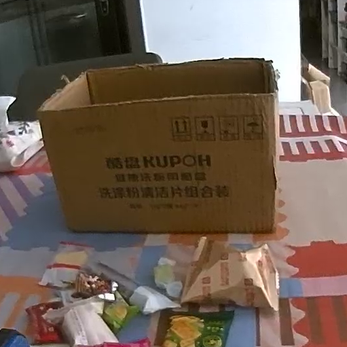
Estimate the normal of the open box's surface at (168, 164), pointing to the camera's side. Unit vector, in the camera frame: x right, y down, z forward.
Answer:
(-0.17, 0.51, -0.85)
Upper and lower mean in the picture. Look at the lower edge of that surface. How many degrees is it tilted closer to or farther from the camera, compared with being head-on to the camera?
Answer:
Farther from the camera by 30°.
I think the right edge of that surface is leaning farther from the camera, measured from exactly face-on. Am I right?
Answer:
No.
